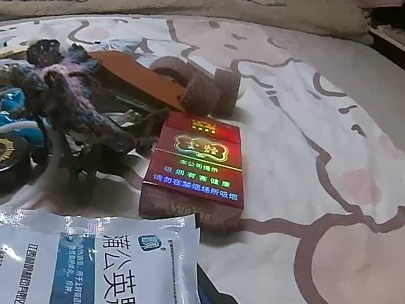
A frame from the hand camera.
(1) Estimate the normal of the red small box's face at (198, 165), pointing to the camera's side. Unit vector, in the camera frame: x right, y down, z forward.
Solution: (0.24, -0.80, -0.55)
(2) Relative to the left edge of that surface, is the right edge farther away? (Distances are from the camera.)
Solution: Yes
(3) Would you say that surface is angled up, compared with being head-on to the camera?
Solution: Yes
